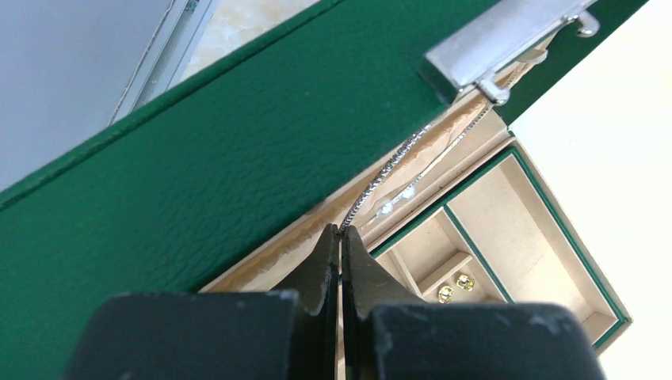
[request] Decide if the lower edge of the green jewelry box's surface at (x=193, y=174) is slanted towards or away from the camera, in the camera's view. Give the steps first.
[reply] Normal (right, down, forward): [0.04, -0.13, -0.99]
Result: towards the camera
